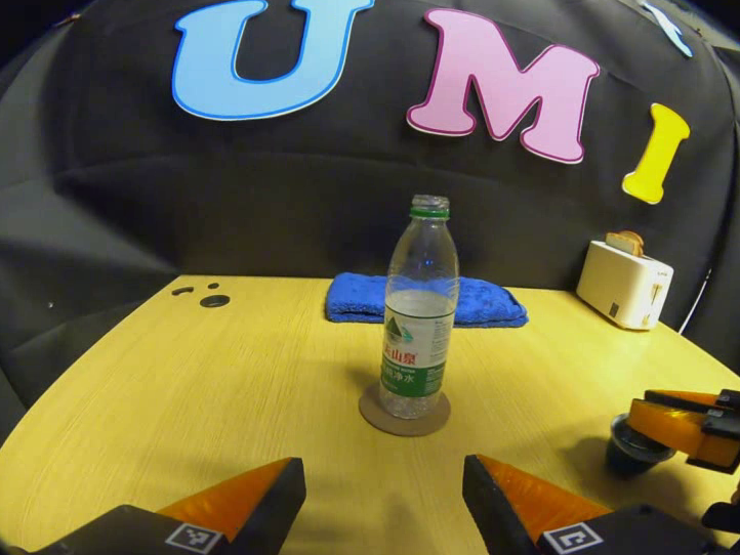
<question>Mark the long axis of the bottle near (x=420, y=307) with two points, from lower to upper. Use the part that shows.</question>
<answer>(x=404, y=418) and (x=432, y=195)</answer>
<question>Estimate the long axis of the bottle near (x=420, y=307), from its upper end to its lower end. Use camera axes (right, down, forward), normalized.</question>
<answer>(-0.06, 0.97, 0.24)</answer>
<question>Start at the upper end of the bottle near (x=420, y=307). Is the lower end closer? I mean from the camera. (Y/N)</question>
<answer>N</answer>
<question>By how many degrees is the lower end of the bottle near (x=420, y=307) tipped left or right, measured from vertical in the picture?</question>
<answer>left by 7°</answer>
